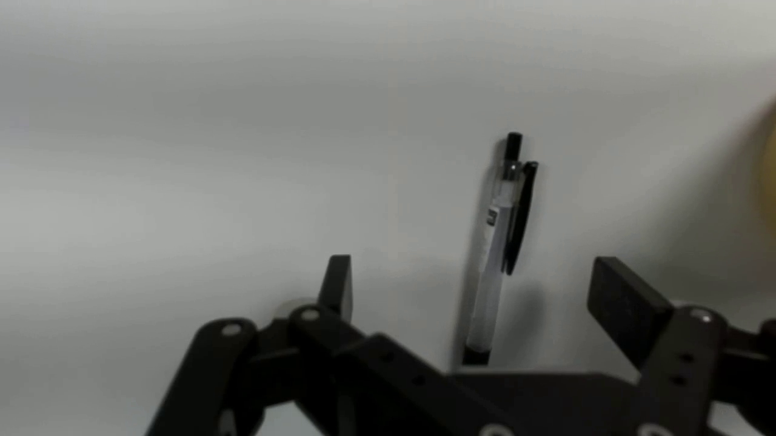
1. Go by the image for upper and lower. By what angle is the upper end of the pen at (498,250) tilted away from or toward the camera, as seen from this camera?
toward the camera by 20 degrees
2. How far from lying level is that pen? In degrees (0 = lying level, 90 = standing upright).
2 degrees
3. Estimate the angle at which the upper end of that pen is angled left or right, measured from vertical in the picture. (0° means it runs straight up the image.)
right by 13 degrees
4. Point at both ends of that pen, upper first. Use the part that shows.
(524,134) and (472,367)
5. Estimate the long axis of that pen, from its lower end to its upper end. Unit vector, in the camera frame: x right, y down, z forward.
(0.13, -0.94, -0.30)
